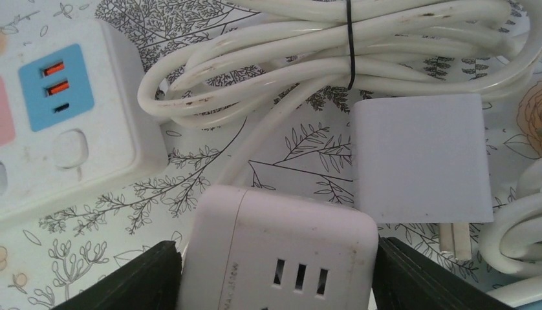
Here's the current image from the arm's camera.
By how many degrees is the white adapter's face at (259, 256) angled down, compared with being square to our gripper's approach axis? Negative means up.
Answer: -33
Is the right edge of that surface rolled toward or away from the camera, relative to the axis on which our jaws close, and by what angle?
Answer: Toward by 5 degrees
